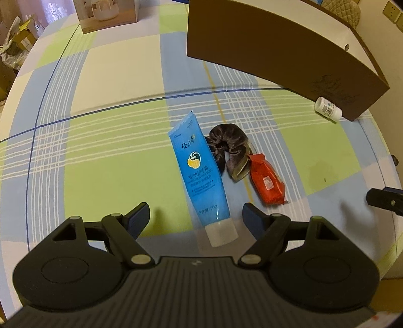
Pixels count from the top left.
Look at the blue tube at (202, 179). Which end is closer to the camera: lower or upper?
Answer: Lower
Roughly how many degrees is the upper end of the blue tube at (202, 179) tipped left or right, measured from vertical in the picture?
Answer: Left by 21°
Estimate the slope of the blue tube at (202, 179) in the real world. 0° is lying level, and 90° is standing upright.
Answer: 6°
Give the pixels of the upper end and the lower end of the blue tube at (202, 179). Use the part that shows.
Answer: (178, 116) and (226, 243)
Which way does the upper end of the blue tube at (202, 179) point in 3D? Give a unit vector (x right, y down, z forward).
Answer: x=-0.33, y=-0.86, z=0.40
